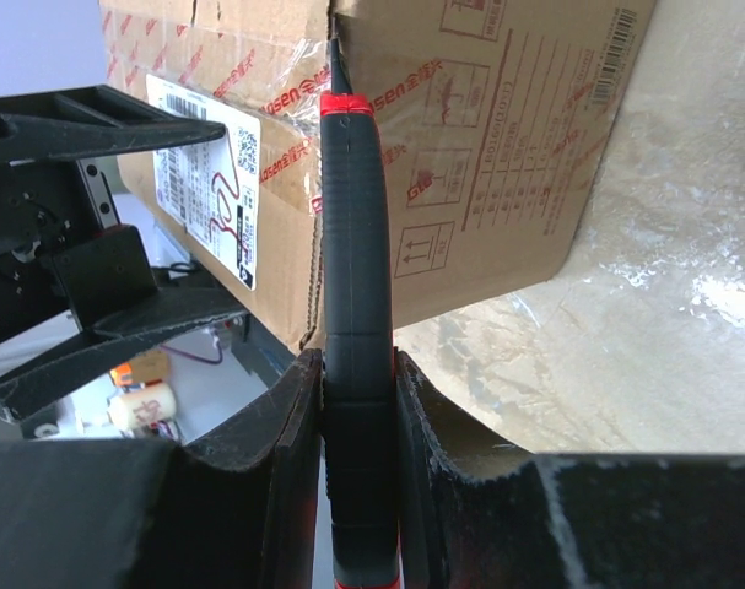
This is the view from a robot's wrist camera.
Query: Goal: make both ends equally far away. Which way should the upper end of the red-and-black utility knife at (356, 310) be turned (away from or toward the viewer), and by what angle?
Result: turn it toward the viewer by 1°
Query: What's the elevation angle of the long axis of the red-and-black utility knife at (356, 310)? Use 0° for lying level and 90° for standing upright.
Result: 12°
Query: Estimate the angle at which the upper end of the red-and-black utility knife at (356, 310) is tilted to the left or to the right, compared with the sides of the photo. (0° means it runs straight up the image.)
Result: left by 2°
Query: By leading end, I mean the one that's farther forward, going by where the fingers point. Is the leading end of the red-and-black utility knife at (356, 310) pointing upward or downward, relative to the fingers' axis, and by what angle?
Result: up by 38°
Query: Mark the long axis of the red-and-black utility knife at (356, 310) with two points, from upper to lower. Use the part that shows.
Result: (348, 38) and (364, 588)
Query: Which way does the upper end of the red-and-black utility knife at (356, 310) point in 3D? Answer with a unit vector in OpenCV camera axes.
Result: x=-0.03, y=-1.00, z=0.05
